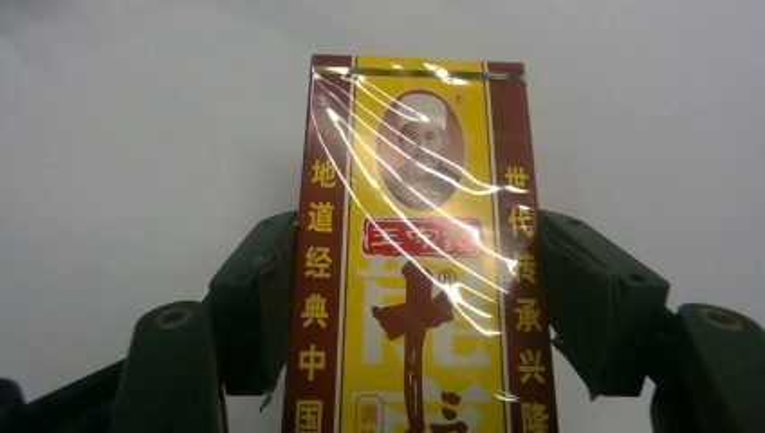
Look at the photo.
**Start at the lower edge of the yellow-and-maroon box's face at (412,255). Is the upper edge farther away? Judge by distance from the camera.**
yep

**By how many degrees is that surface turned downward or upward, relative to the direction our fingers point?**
35 degrees up

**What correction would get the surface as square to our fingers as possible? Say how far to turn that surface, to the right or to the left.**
0 degrees

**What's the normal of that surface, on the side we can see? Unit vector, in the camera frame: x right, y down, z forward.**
x=0.02, y=-0.29, z=-0.96

